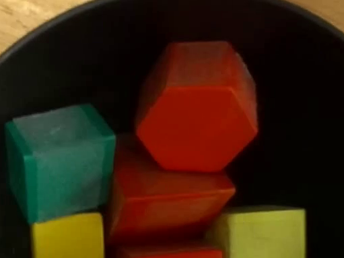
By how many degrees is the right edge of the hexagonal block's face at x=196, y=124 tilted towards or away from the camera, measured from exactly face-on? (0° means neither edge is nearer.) 7° away
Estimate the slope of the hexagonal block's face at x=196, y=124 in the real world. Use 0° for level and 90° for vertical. 43°
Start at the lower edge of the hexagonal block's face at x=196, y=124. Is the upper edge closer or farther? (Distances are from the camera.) Closer
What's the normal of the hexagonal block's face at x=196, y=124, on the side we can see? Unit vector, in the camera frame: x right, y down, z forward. [0.06, 0.60, -0.80]
